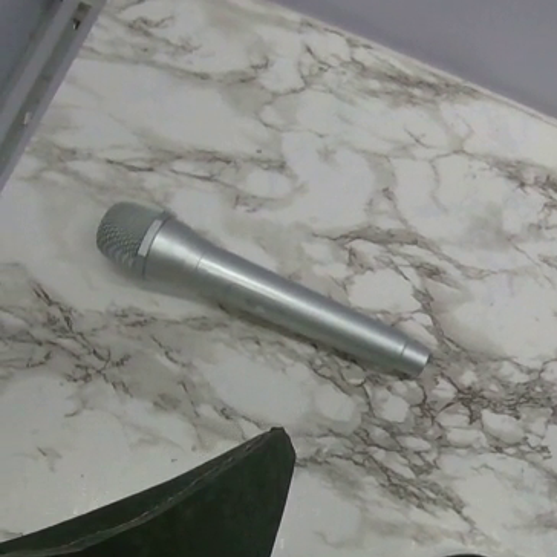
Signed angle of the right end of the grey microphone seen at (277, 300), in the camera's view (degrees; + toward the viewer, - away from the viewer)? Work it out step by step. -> Ends: right (425, 366); left (100, 221)
Axis, left to right (right, down, forward): (0.91, 0.42, -0.02)
Result: 1
